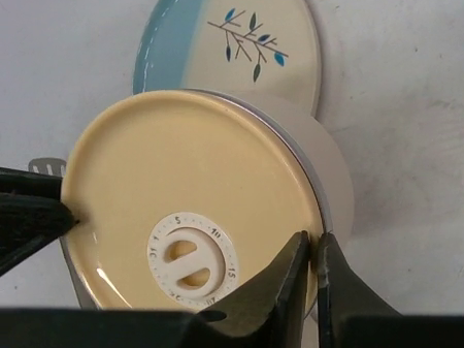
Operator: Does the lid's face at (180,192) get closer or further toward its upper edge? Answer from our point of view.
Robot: Closer
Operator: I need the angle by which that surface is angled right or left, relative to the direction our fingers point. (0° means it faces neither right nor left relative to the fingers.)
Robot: Left by 17°
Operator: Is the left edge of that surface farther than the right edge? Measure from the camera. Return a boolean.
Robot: True
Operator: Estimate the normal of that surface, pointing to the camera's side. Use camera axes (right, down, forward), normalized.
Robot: [-0.46, 0.18, -0.87]
